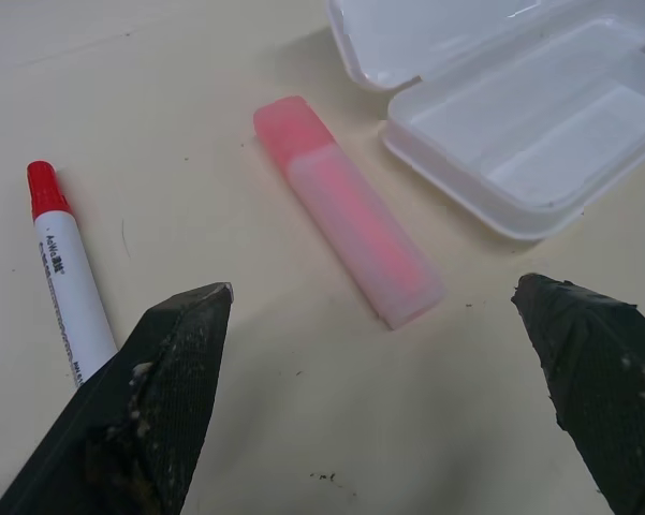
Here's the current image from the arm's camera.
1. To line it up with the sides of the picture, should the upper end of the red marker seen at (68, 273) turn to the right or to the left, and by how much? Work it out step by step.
Ends: upper (38, 161); lower (97, 380)
Result: Turn it 15° right.
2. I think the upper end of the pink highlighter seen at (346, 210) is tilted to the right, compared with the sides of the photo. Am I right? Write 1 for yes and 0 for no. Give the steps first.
Ends: upper (269, 102); lower (419, 315)
Result: 0
